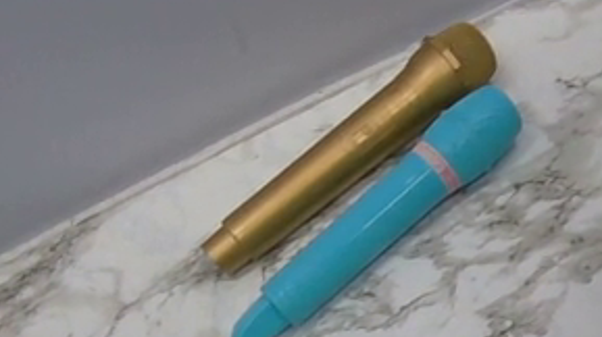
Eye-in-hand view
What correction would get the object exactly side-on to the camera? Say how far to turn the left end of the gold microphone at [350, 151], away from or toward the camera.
turn it away from the camera by 6°
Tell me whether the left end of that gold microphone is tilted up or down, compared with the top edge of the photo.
down
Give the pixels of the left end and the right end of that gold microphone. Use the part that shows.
[215, 263] and [486, 40]
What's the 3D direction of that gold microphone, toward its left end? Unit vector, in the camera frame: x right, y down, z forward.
[-0.76, 0.64, -0.04]
